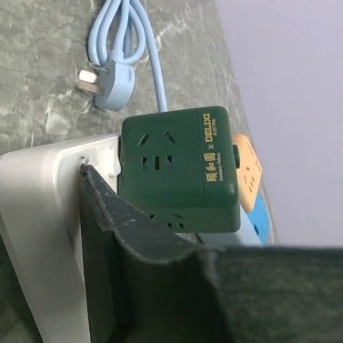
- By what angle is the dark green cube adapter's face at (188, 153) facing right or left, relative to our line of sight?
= left by 2°
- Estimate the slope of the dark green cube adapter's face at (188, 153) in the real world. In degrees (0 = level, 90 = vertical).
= 69°
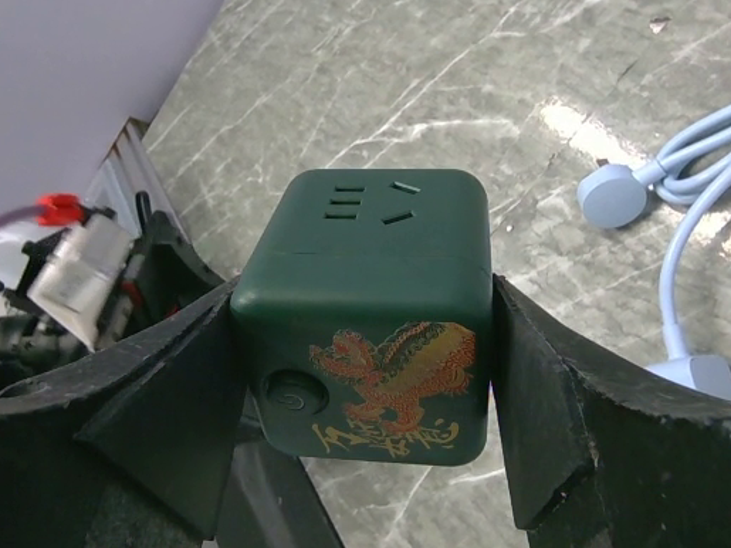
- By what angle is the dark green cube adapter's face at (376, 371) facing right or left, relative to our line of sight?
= left by 9°
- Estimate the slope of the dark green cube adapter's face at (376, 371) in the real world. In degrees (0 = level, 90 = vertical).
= 55°
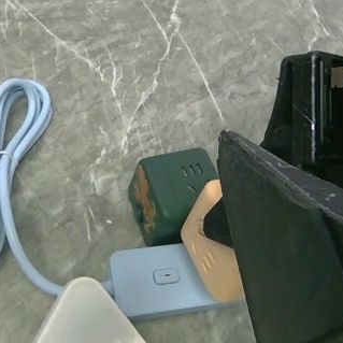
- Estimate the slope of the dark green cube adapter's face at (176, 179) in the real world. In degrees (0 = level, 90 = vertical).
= 2°
